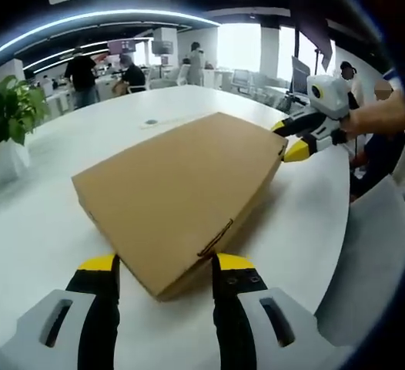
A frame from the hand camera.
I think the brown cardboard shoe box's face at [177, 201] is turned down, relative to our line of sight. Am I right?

No

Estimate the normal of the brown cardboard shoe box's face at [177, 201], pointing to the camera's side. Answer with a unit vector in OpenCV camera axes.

(0.12, -0.69, -0.71)

